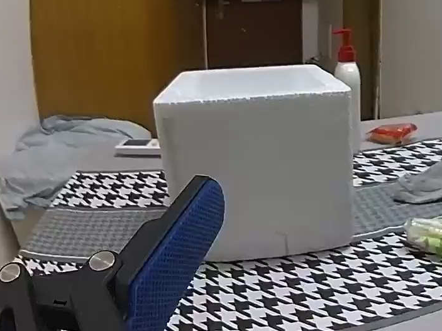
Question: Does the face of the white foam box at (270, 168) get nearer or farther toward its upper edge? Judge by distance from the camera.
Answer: Nearer

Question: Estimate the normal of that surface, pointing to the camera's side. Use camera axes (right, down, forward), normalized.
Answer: x=-0.03, y=0.37, z=-0.93

